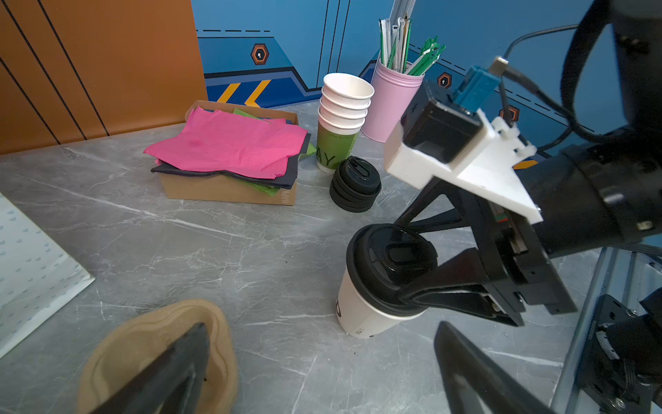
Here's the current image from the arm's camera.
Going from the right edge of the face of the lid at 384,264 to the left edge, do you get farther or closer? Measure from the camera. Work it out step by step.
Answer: Normal (right, down, forward): x=0.16, y=-0.67, z=-0.73
Result: Closer.
